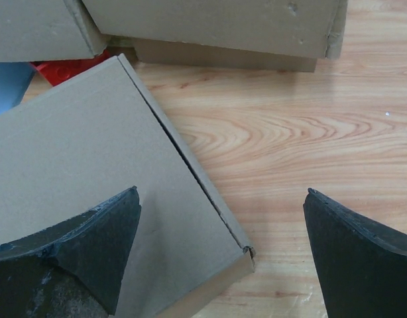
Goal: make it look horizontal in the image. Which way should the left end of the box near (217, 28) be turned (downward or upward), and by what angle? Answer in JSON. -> {"turn": "down", "degrees": 4}
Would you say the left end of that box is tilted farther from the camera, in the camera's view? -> Yes
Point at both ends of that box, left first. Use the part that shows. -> (86, 21) and (343, 36)
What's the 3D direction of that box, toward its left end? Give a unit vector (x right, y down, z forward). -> x=-0.92, y=-0.19, z=0.35
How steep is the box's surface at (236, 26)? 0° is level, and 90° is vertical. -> 89 deg
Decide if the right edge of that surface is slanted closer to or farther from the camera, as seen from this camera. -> Closer
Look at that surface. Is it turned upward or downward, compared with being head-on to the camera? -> Down
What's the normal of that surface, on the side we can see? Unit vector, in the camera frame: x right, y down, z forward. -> x=-0.33, y=0.86, z=-0.40
